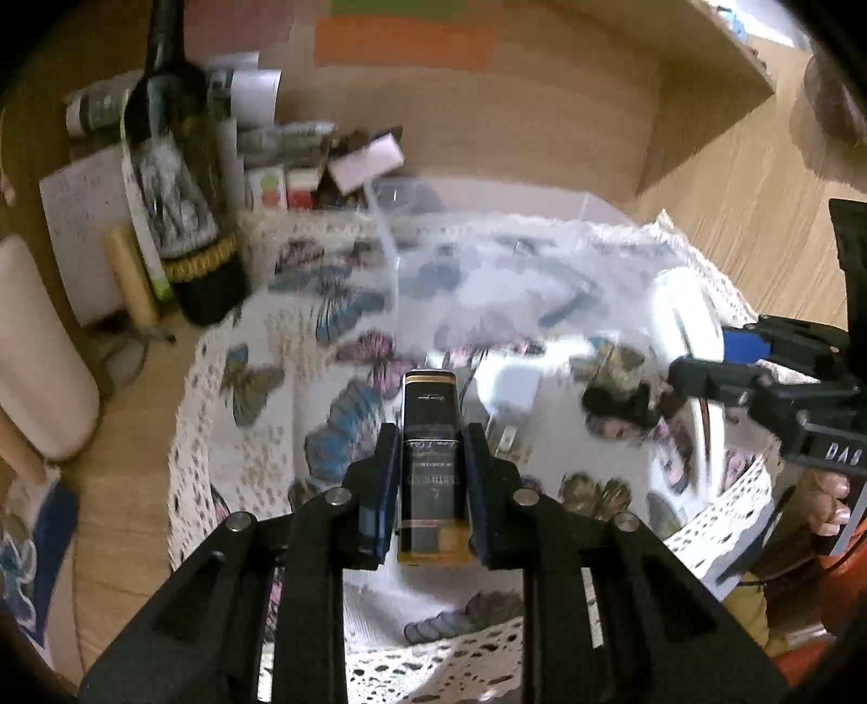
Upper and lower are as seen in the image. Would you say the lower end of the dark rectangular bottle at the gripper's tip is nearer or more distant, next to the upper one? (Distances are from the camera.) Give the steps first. Ends: lower (430, 564); upper (431, 369)
Axis, upper to lower (right, down, forward): [0.00, 0.79, -0.61]
Result: Nearer.
